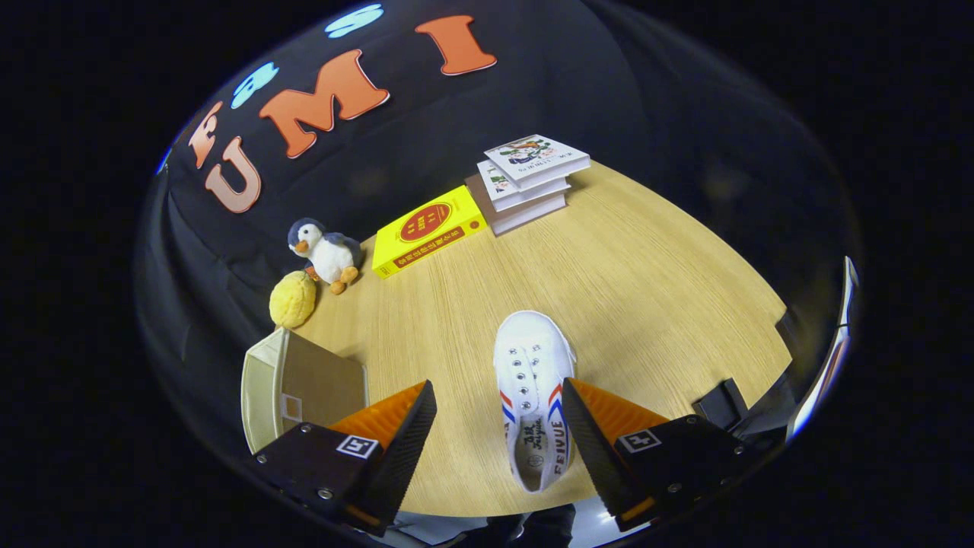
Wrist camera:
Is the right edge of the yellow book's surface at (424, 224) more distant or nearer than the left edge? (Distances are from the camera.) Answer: Nearer.
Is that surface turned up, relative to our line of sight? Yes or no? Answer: Yes.
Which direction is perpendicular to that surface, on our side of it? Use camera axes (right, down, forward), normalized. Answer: [-0.37, -0.60, -0.71]
